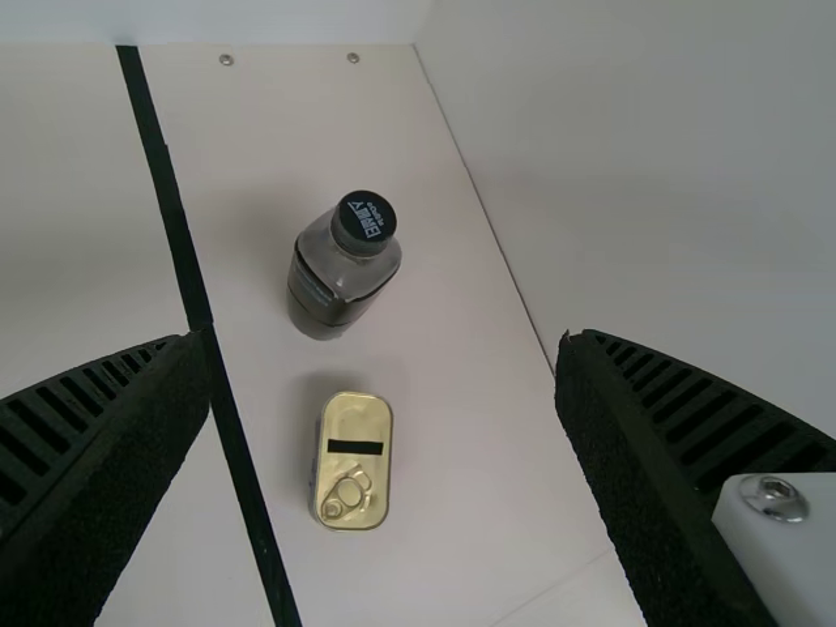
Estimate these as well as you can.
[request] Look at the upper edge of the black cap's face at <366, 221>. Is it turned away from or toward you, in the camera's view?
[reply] away
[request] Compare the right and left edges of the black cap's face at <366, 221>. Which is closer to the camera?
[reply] left
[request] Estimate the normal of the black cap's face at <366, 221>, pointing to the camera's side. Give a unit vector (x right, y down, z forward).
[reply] (0.33, -0.33, -0.88)
